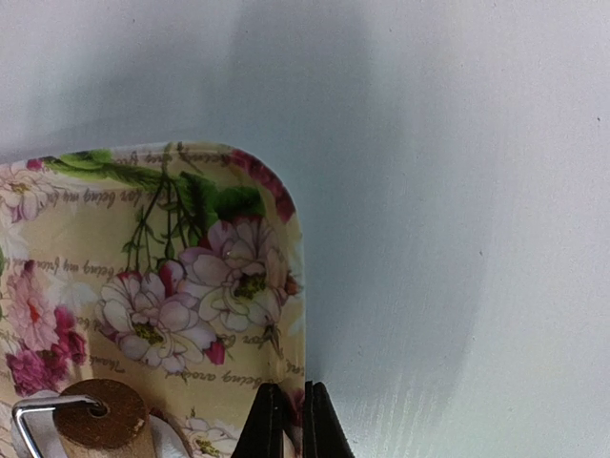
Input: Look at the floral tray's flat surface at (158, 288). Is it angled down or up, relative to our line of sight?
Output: down
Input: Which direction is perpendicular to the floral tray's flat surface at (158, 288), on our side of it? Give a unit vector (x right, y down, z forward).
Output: [0.00, 0.12, -0.99]
